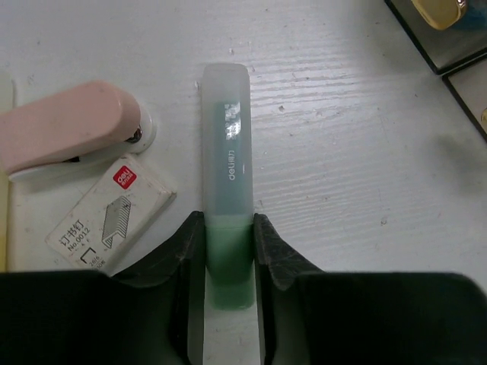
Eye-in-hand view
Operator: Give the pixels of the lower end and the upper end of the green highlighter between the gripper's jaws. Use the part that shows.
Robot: (231, 310) and (225, 64)
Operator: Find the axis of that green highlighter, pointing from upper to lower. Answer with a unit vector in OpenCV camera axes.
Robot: (0.02, 1.00, -0.06)
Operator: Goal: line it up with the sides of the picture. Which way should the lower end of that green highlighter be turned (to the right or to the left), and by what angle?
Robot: Turn it 1 degree left
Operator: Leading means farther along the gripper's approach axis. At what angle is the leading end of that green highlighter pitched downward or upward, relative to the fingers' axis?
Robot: 36 degrees up
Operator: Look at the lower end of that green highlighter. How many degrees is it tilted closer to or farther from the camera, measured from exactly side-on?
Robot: 3 degrees closer
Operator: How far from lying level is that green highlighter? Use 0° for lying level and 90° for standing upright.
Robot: 3 degrees
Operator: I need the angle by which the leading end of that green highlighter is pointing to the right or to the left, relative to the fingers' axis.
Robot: 1 degree left
